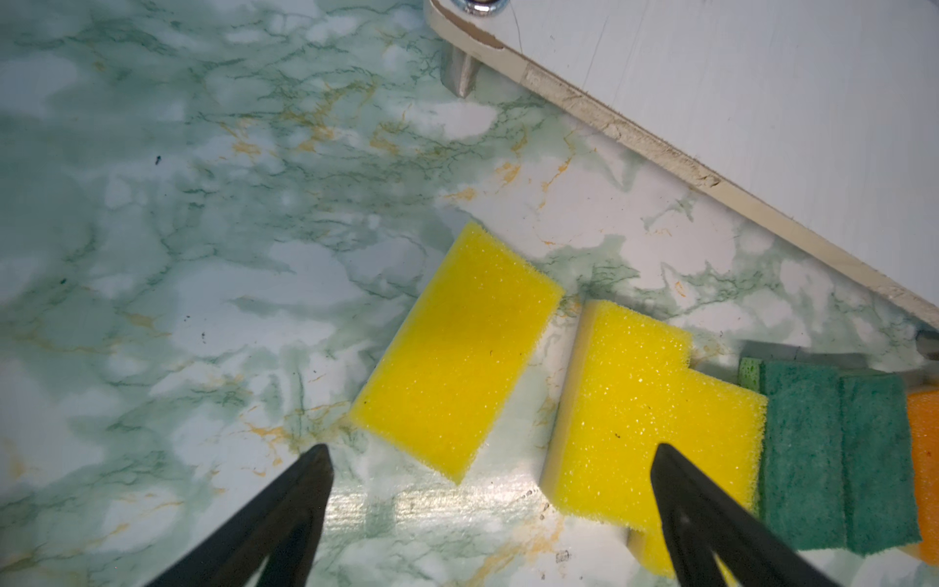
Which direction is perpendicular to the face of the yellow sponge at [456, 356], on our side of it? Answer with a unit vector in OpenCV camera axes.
x=0.21, y=-0.04, z=-0.98
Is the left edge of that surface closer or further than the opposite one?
closer
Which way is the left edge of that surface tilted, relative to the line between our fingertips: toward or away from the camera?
toward
